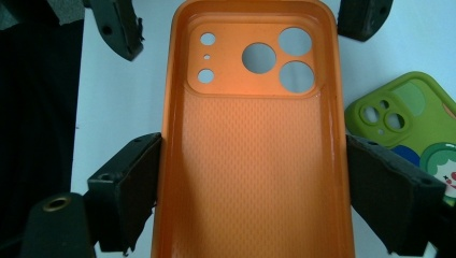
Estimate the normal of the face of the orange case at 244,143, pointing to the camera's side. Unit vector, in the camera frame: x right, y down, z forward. x=-0.01, y=-0.23, z=-0.97
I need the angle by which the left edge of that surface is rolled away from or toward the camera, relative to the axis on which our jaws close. 1° away
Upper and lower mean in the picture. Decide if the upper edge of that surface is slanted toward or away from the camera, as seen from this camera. Away
